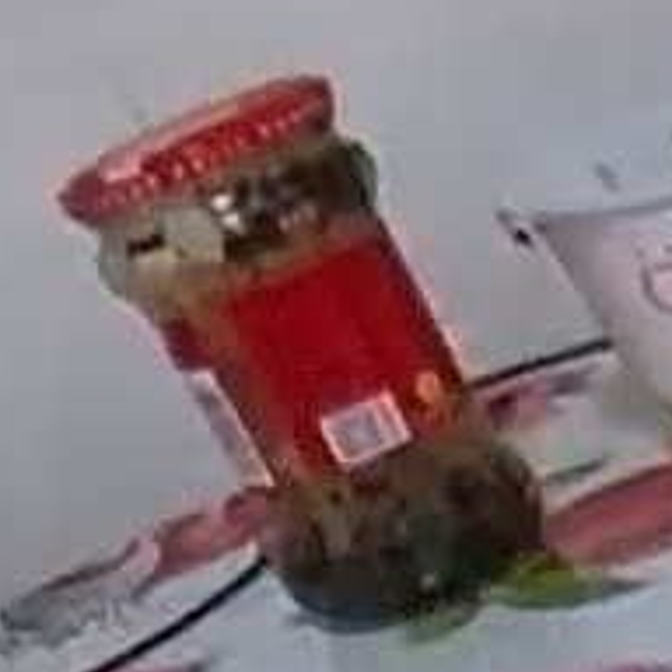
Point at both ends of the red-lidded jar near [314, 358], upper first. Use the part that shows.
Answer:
[164, 122] and [458, 602]
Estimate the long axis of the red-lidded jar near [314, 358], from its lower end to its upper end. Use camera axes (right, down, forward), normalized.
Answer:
[-0.46, -0.86, -0.23]
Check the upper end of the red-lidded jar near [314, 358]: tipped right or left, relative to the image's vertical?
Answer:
Left
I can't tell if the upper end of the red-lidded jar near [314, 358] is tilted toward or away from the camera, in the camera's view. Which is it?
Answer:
Toward the camera
